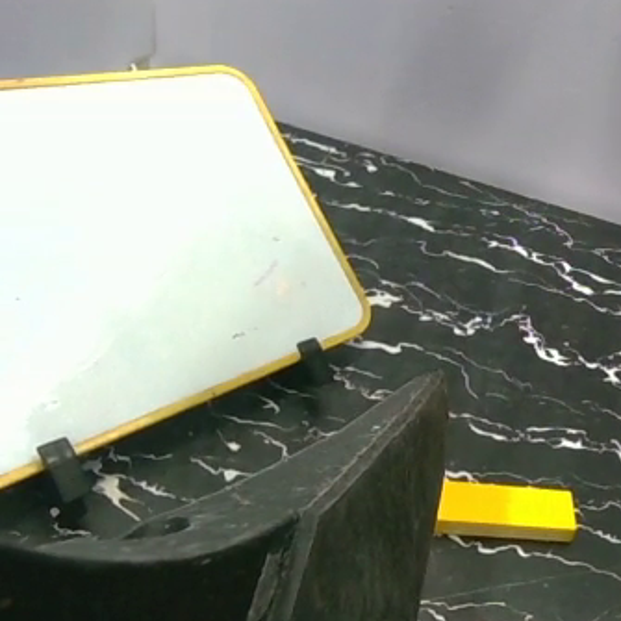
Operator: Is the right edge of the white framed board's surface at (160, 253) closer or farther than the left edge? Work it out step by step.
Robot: Normal (right, down, forward): x=0.40, y=-0.34, z=-0.85
Result: Farther.
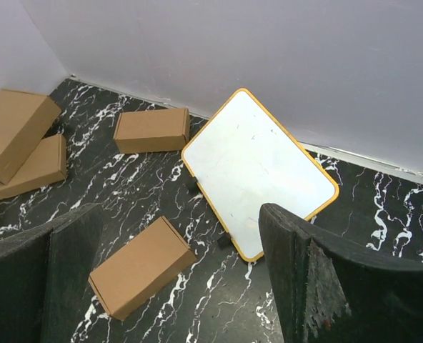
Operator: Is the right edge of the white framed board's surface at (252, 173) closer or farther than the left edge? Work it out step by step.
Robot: Normal (right, down, forward): x=-0.57, y=-0.18, z=-0.80
Result: Closer.
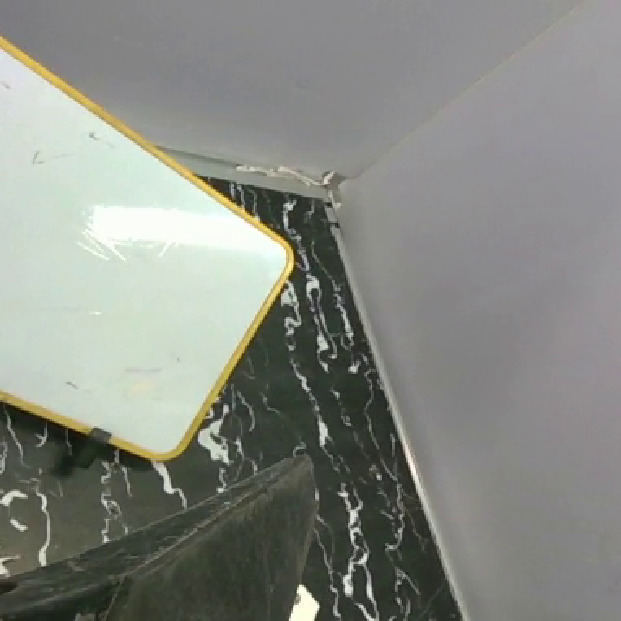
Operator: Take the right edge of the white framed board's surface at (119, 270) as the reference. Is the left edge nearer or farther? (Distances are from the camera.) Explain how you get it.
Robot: Normal (right, down, forward): x=0.38, y=0.08, z=-0.92
Result: Nearer.
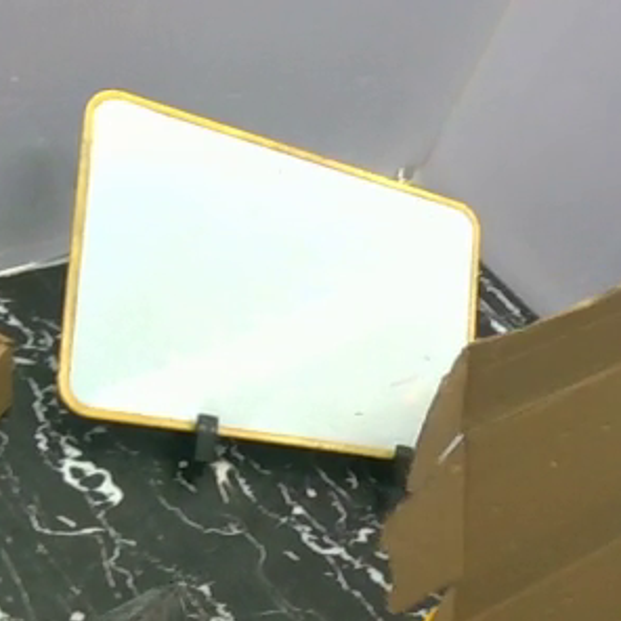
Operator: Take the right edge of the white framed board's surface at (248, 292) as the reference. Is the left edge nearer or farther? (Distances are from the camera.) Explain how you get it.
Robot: Normal (right, down, forward): x=0.40, y=-0.24, z=-0.88
Result: Nearer.
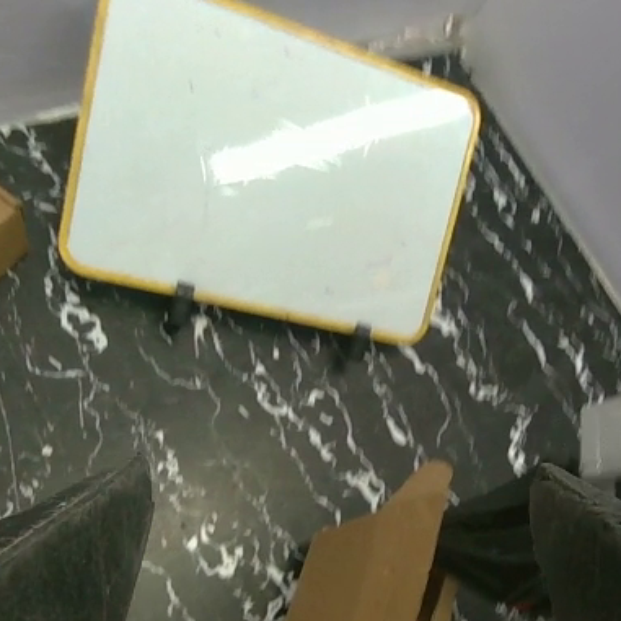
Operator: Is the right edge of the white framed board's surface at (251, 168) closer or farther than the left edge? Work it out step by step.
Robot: Normal (right, down, forward): x=0.28, y=0.11, z=-0.95
Result: Farther.
